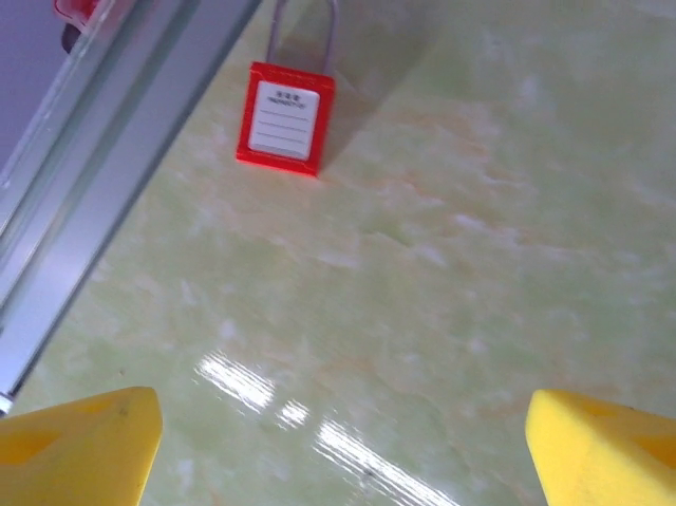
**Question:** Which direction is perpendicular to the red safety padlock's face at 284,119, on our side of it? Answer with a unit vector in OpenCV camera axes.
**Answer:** [0.00, 0.15, -0.99]

